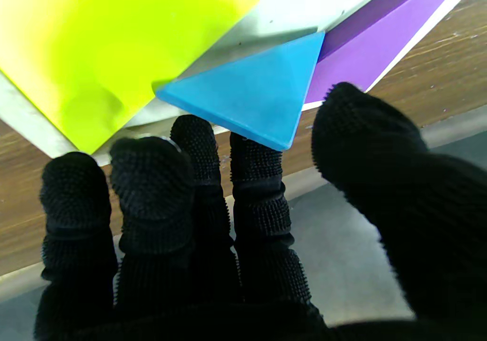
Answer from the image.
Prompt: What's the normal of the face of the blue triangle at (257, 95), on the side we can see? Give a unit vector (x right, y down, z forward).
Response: (0.45, 0.08, -0.89)

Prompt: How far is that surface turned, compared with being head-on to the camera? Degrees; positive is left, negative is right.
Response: -30

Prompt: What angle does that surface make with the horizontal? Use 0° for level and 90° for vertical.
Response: 63°

